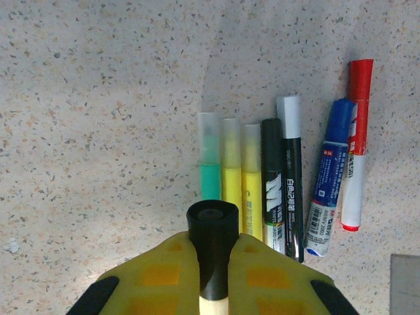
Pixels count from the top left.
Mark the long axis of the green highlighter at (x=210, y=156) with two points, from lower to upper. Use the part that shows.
(x=212, y=200) and (x=208, y=112)

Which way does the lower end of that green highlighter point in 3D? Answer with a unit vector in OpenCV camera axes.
x=0.04, y=0.99, z=0.16

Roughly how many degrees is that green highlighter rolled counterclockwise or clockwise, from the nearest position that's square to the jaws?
3 degrees counterclockwise.

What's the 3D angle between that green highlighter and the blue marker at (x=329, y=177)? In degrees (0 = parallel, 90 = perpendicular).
10 degrees.

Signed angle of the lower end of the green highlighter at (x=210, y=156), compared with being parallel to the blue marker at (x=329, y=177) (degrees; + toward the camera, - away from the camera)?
-3

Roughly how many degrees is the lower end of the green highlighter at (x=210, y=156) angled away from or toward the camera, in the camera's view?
9 degrees away from the camera.

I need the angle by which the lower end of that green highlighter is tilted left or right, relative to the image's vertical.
3 degrees right.

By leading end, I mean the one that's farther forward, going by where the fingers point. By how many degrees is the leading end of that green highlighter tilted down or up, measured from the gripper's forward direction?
72 degrees up.

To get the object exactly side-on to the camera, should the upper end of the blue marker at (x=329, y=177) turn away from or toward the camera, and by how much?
Turn it 7 degrees away from the camera.

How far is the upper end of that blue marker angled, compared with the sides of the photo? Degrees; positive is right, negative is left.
10

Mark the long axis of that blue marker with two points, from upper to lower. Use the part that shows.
(x=343, y=98) and (x=315, y=255)

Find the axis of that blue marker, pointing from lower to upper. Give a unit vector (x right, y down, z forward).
x=0.13, y=-0.99, z=-0.11

